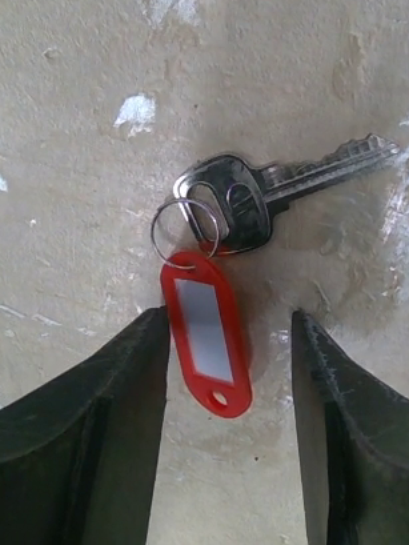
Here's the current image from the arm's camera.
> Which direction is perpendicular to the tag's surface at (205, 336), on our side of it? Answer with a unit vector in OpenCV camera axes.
(-0.47, 0.44, -0.76)
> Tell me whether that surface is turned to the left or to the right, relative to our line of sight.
left
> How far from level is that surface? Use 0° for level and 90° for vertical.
18 degrees
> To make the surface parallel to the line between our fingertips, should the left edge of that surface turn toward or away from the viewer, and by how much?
turn it 24 degrees toward the viewer
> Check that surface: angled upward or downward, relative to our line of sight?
down
